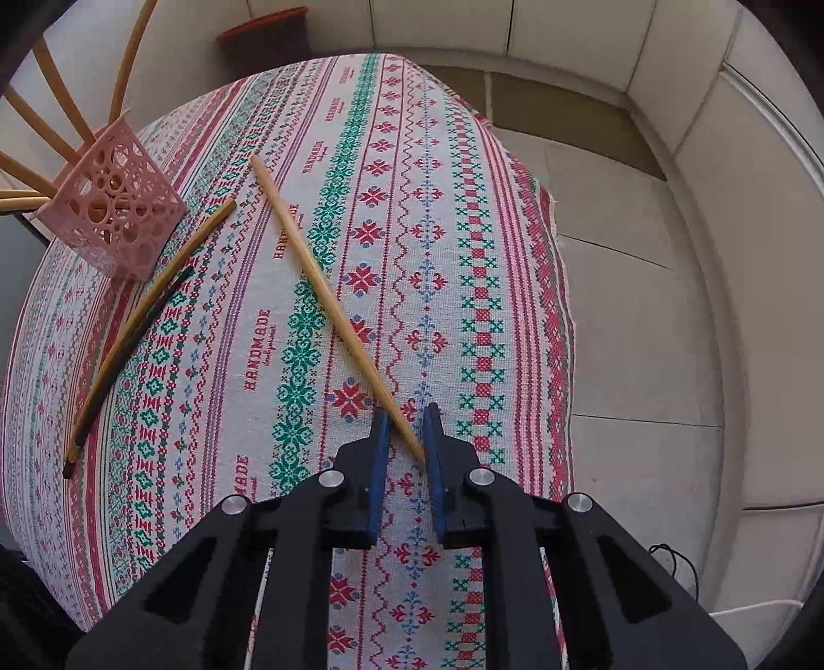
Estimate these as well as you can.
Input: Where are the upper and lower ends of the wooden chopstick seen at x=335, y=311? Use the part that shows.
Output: x=254, y=156 and x=426, y=463
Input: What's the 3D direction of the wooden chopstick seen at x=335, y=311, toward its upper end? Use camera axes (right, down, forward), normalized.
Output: x=-0.53, y=-0.78, z=0.34
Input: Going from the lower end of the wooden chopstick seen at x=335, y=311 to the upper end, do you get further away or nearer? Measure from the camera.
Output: Further away.
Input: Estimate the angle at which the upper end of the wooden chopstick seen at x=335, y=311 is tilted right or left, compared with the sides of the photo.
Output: 29° left.
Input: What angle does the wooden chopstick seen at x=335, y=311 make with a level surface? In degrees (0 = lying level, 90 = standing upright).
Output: 0°.
